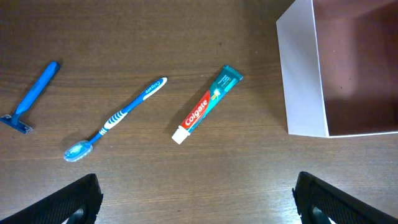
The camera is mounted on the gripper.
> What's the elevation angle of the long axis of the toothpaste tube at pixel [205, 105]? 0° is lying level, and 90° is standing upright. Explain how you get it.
Ends: upper [235, 69]; lower [175, 141]
Axis, lower to upper (right, down, forward): (0.63, -0.76, 0.17)
Up: (0.06, -0.06, -1.00)
Result: 5 deg.
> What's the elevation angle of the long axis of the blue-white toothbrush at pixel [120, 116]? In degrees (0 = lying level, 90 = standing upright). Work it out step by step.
Ends: left [67, 162]; right [165, 76]
Axis, right to left (right, down, forward): (-0.74, 0.67, -0.10)
Up: (0.06, -0.06, -1.00)
Result: 1 deg.
